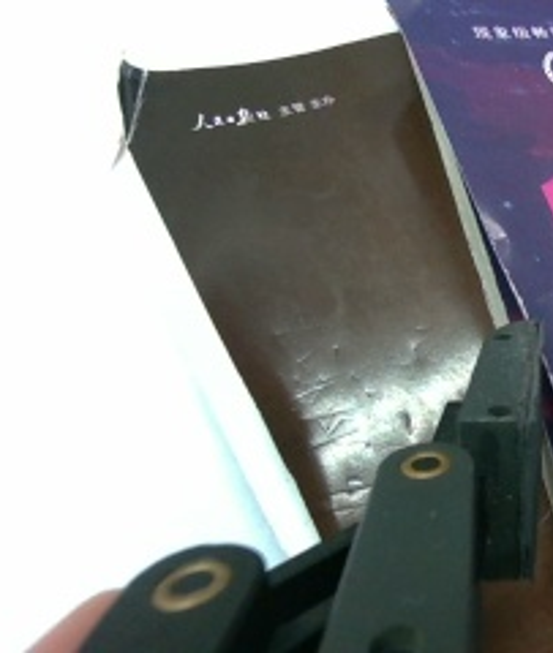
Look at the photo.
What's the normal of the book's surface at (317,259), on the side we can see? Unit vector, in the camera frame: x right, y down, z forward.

[-0.22, -0.45, -0.87]

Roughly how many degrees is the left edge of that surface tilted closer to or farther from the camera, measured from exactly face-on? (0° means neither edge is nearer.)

11° farther

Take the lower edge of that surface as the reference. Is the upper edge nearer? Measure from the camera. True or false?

False

